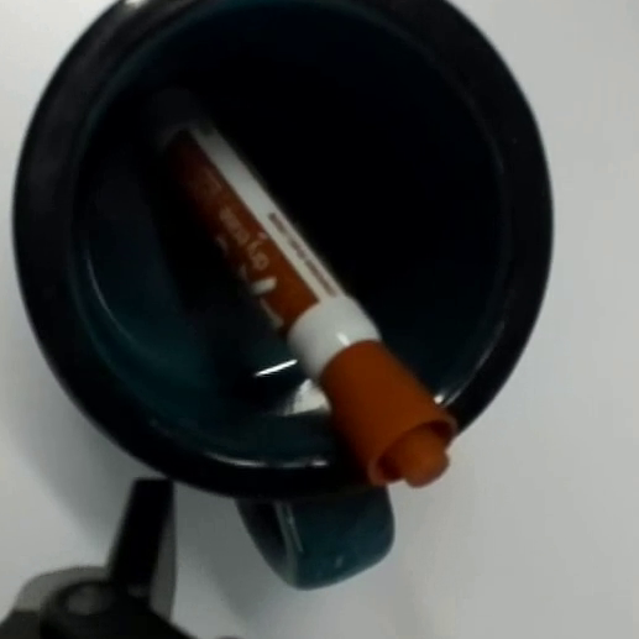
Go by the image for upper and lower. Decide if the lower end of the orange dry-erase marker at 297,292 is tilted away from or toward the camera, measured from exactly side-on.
toward the camera
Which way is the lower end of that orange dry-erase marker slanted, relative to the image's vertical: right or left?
right
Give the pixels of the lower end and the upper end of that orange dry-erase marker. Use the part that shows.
434,480 and 156,96
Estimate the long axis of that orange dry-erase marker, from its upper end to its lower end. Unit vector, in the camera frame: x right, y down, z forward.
[0.48, 0.66, -0.58]
